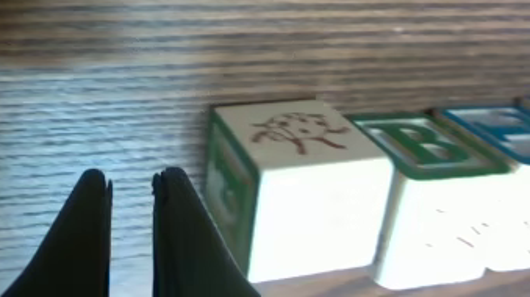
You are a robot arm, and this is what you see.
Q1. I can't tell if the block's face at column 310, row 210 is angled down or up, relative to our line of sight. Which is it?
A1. Down

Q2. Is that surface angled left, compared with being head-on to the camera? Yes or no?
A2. No

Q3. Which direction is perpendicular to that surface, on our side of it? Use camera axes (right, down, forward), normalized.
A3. [0.39, 0.52, -0.76]

